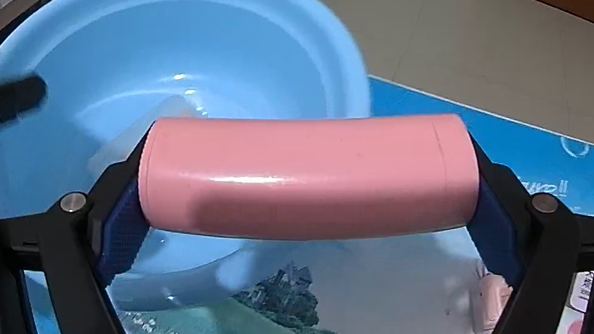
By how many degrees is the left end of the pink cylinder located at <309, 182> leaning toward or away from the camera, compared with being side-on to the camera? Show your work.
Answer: Ends: left <139, 168>; right <478, 173>
Axis, right to left (right, down, forward): x=-1.00, y=-0.02, z=0.01
Result: 2 degrees toward the camera
